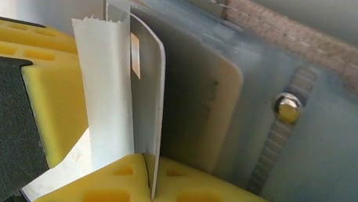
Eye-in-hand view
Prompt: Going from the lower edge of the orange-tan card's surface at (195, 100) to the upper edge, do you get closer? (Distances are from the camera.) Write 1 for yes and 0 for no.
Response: 1

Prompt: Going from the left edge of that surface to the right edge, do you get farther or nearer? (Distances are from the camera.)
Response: Nearer.

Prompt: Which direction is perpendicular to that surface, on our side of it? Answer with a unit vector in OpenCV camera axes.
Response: (-0.71, 0.31, -0.63)

